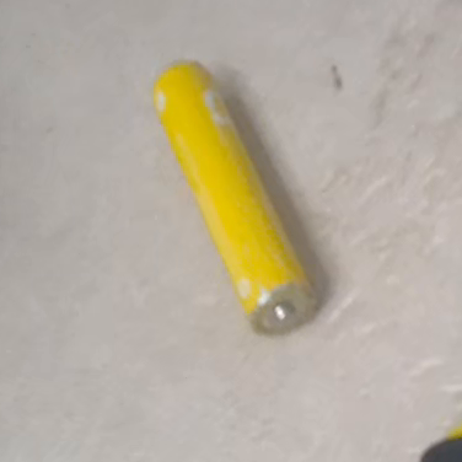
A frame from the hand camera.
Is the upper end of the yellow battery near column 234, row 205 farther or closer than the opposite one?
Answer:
farther
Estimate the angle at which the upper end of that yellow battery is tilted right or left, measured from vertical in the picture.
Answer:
24° left
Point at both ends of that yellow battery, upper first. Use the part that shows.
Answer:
column 171, row 66 and column 290, row 330
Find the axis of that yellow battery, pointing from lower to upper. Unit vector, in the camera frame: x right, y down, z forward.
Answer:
[-0.33, -0.71, 0.62]
